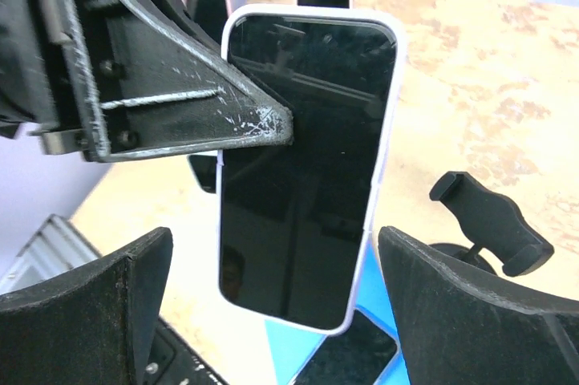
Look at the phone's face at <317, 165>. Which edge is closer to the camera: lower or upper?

The upper edge

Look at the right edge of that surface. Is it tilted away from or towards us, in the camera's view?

Towards us

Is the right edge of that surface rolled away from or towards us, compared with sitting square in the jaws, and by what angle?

Towards us by 16°

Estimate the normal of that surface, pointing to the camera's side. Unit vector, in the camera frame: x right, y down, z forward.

[-0.25, 0.28, -0.93]

